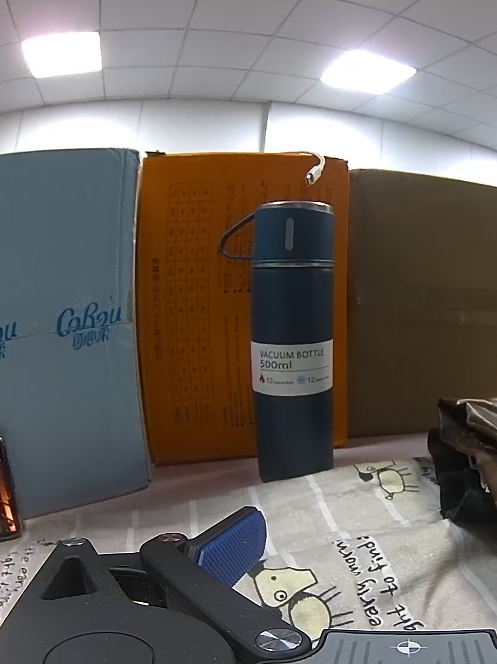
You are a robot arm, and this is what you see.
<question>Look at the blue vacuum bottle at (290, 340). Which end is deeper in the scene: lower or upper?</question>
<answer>the lower end</answer>
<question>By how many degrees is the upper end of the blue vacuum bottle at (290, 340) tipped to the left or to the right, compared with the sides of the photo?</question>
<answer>1° to the left</answer>
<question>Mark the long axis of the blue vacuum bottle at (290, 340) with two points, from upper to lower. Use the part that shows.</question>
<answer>(292, 201) and (298, 480)</answer>
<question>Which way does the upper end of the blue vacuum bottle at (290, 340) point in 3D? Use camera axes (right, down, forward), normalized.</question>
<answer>(-0.05, -0.99, -0.13)</answer>
